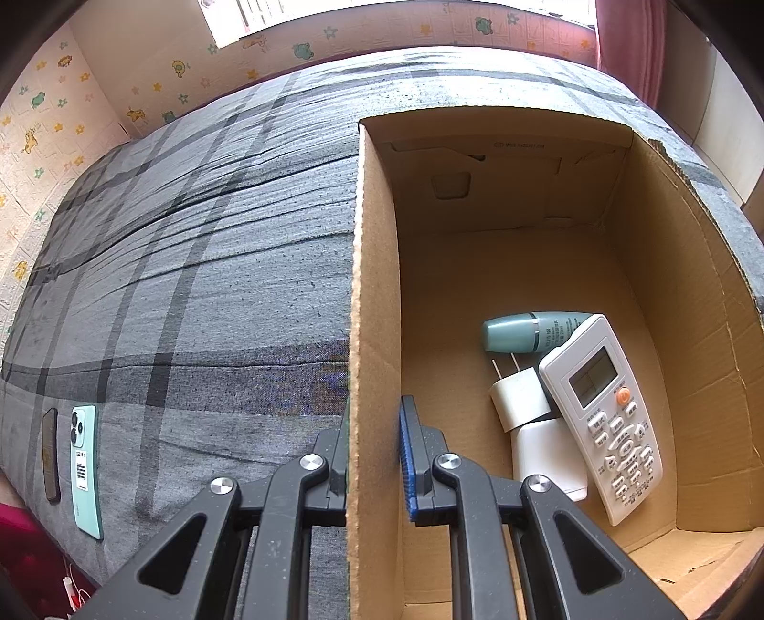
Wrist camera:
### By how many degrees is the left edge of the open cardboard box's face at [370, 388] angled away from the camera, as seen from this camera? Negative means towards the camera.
-67

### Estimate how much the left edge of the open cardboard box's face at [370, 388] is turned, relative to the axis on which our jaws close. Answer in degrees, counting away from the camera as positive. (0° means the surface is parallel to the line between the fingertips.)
-67

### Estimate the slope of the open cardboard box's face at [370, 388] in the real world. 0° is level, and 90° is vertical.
75°

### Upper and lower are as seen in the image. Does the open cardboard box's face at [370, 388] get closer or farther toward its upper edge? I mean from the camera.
farther

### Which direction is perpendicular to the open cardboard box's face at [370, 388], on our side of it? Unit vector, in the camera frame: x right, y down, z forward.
x=0.93, y=-0.19, z=-0.31

